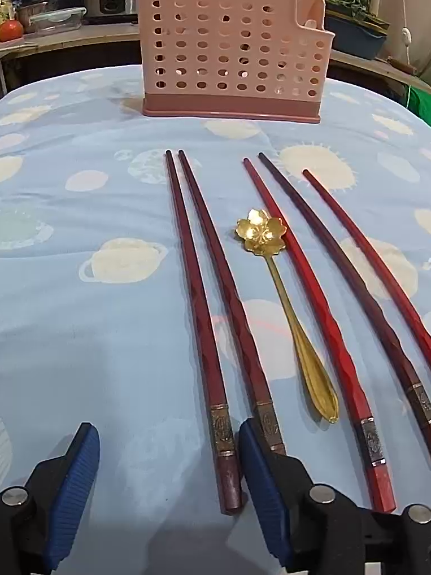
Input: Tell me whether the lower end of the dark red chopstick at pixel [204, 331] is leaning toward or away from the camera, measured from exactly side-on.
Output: toward
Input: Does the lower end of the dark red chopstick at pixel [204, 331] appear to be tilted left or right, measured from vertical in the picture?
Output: right
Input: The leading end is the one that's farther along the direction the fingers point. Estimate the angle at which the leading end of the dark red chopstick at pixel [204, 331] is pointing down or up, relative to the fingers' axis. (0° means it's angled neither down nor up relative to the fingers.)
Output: 42 deg up
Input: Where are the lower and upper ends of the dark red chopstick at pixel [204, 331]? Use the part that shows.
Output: [233, 514] and [167, 150]
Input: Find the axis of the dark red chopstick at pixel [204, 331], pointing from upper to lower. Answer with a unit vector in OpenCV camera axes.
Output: x=0.18, y=0.75, z=-0.63
